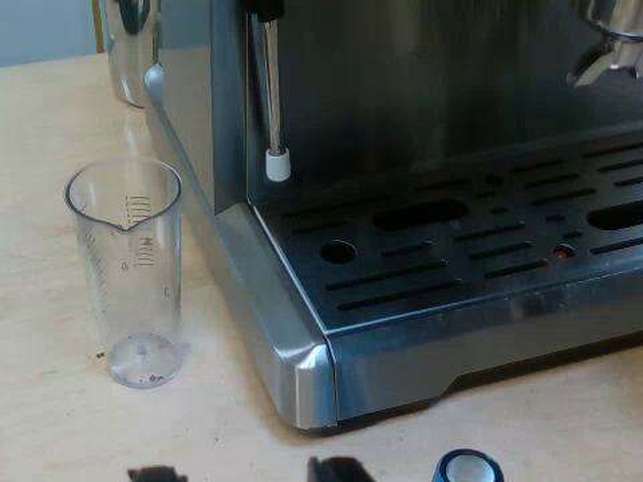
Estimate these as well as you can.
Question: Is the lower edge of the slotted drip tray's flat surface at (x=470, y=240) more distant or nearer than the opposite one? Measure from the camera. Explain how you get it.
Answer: Normal (right, down, forward): x=0.07, y=-0.78, z=-0.62
Result: nearer

